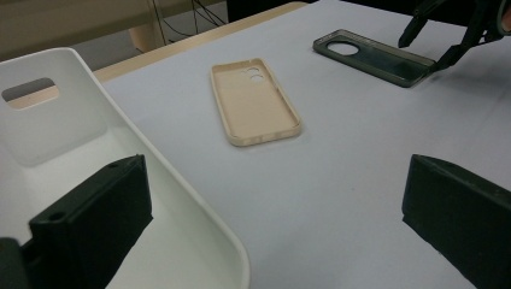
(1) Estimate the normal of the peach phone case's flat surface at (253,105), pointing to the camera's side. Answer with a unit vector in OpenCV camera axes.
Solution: [-0.02, -0.72, -0.69]
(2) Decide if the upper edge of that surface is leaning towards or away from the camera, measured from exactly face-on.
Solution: Away
